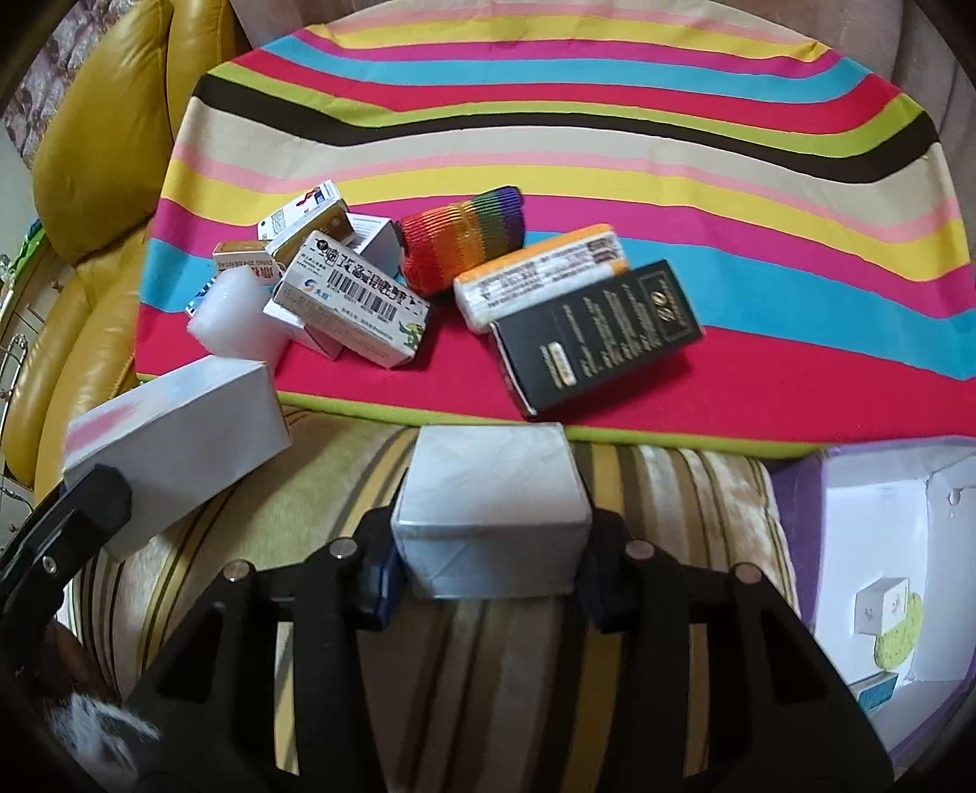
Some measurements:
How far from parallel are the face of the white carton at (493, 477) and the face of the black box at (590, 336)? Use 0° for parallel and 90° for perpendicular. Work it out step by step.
Normal (right, down, forward): [0.01, -0.85, -0.53]
Other normal: [-0.02, -0.10, -1.00]
Result: 52°
